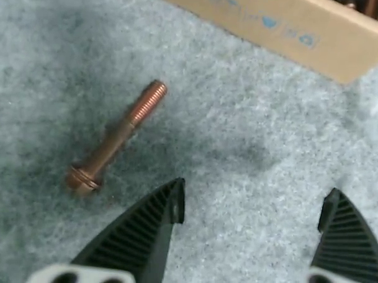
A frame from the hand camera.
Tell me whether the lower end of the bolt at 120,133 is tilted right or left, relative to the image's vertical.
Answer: Left
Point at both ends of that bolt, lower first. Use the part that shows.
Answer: 73,190 and 162,82
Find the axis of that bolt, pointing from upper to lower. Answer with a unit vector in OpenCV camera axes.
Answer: (-0.58, 0.79, -0.20)
